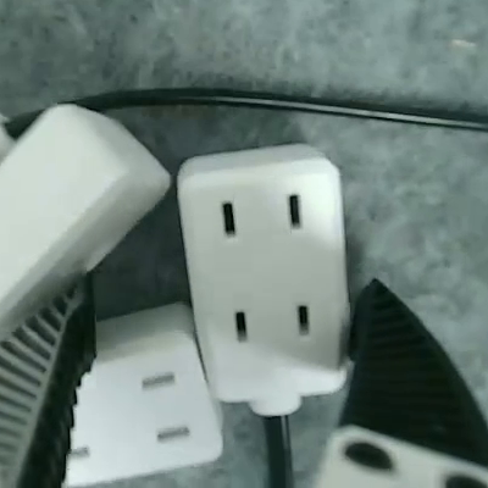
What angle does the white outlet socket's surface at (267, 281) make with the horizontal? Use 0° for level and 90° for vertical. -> 2 deg.
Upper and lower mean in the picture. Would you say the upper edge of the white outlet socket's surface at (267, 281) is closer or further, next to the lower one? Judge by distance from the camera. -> Closer.
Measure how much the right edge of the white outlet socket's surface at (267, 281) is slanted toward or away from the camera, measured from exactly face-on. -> 6 deg away from the camera.
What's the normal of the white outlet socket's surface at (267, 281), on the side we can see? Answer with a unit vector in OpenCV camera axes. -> (0.06, 0.32, -0.94)
